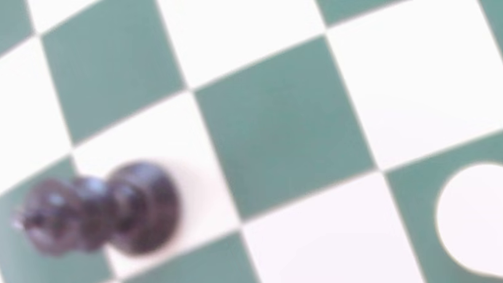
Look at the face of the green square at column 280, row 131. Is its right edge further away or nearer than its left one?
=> nearer
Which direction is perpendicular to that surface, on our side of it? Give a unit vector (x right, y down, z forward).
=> (-0.24, -0.04, -0.97)
